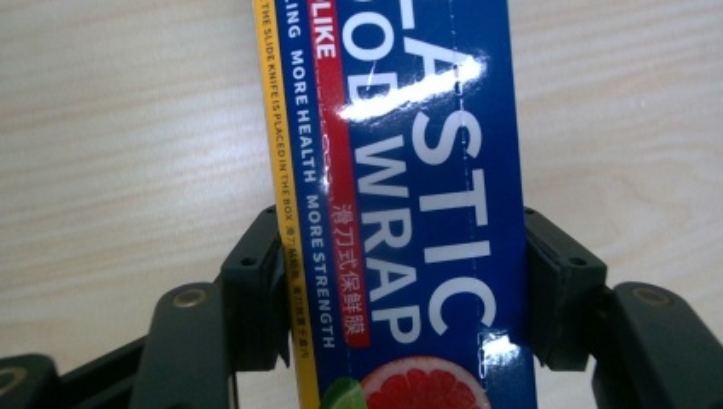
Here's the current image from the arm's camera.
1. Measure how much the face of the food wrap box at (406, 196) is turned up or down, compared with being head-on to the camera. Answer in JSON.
{"direction": "down", "degrees": 3}
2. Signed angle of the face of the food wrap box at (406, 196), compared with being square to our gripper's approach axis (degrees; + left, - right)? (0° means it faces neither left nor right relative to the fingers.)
-2
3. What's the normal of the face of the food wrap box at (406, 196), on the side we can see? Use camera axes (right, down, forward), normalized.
(0.04, 0.06, -1.00)
